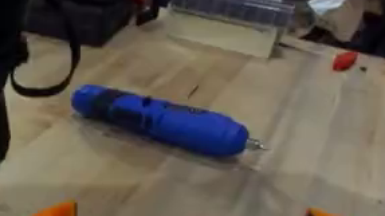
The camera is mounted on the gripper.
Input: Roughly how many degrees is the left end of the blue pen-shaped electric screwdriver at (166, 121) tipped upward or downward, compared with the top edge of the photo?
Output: Up by 15°.
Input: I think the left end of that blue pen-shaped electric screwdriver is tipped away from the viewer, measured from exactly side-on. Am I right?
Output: Yes.
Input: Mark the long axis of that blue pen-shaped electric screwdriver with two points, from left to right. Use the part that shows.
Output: (73, 96) and (264, 148)
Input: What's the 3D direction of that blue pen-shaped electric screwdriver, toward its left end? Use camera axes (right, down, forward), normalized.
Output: (-0.94, -0.27, 0.20)
